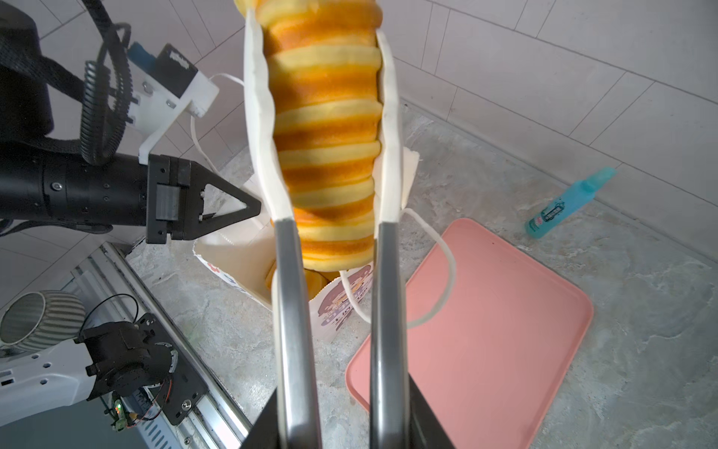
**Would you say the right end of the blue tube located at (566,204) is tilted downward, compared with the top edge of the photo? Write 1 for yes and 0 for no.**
0

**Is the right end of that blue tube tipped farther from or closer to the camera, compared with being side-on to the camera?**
Closer.

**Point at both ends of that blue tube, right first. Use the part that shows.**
(612,168) and (528,234)

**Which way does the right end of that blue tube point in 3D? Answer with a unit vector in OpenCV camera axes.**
(0.01, -0.50, -0.87)

